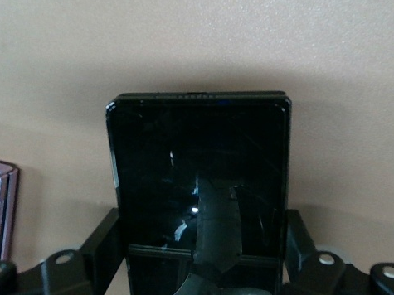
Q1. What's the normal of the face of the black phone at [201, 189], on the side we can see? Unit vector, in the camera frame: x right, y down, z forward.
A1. [-0.18, 0.30, -0.94]

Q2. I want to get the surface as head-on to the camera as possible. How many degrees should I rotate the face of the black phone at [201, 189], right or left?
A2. turn it 10 degrees right

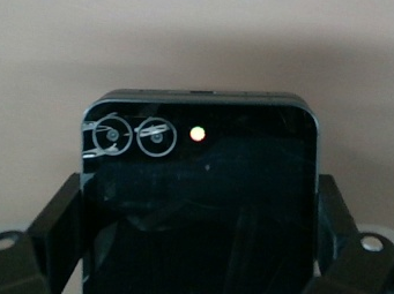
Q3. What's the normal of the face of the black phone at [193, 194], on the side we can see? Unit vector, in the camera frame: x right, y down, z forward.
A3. [-0.05, 0.26, -0.96]

